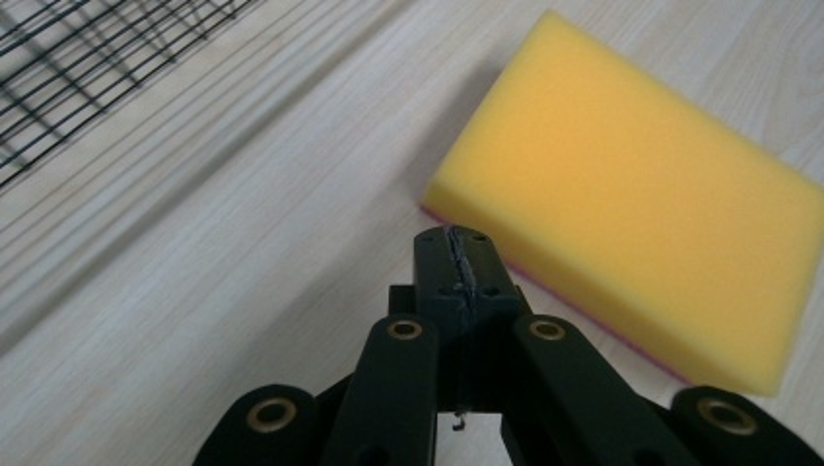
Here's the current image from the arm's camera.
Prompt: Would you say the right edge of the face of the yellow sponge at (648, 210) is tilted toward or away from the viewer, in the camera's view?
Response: Away from the viewer

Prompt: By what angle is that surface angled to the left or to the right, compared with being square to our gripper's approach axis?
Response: To the right by 10°

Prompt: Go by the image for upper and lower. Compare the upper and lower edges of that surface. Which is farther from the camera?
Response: The upper edge

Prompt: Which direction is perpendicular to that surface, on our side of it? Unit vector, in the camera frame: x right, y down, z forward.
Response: (0.15, -0.25, -0.96)

